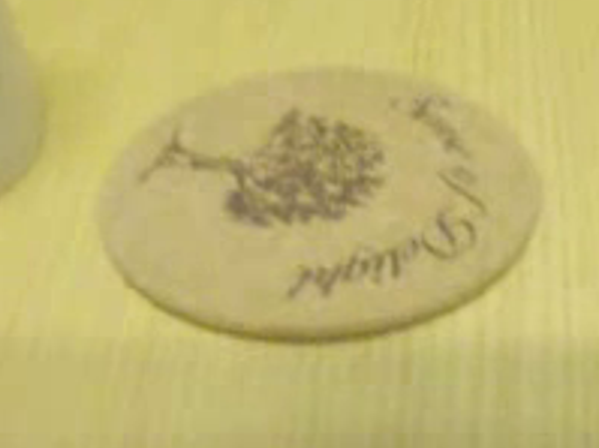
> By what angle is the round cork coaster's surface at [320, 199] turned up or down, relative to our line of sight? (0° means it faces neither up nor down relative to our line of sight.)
46° up
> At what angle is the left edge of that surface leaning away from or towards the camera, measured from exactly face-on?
7° away
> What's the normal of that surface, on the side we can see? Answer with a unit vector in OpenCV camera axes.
x=-0.11, y=-0.70, z=-0.71
